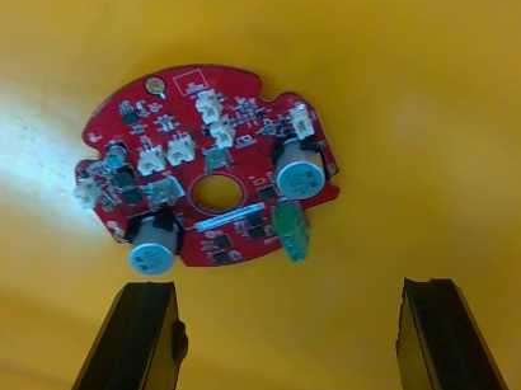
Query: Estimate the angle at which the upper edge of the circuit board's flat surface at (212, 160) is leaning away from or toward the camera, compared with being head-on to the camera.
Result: toward by 34 degrees
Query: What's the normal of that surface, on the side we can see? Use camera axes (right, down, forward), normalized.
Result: x=-0.01, y=0.60, z=-0.80
